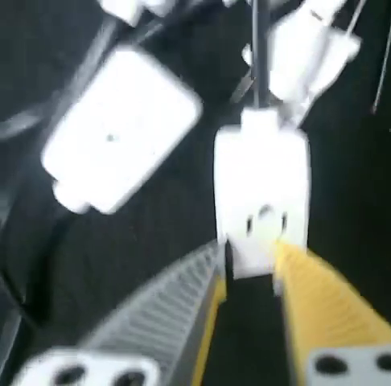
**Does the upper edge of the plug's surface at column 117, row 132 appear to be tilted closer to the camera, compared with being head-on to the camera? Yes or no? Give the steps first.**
Normal (right, down, forward): x=-0.12, y=0.38, z=-0.92
Result: yes

